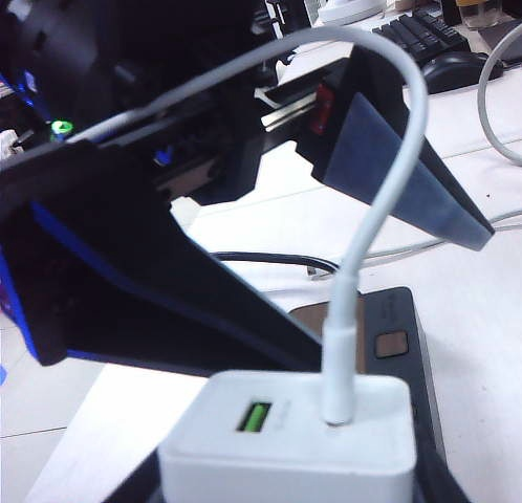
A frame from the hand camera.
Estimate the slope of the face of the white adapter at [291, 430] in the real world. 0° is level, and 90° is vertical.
20 degrees.
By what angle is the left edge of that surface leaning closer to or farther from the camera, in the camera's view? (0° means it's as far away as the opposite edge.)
4 degrees farther from the camera.
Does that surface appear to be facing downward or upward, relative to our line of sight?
Upward.
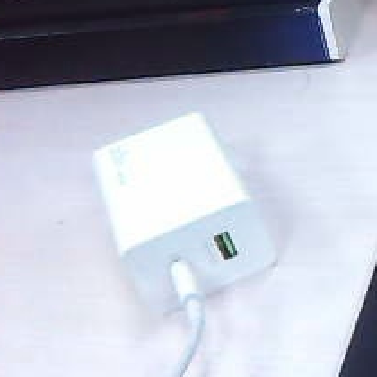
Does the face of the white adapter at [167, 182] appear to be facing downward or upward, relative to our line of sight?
Upward.
